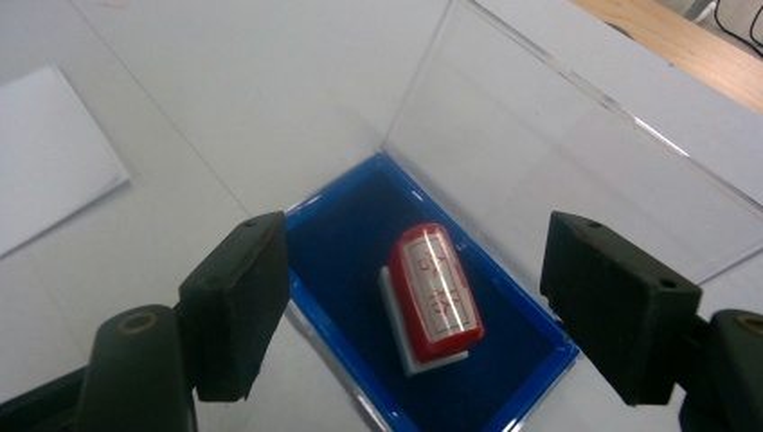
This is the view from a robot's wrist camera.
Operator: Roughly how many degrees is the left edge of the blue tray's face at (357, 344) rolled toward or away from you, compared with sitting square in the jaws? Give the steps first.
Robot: Normal (right, down, forward): (0.07, -0.47, -0.88)
Line between the fingertips: (1.00, 0.01, 0.01)
Result: 4° toward
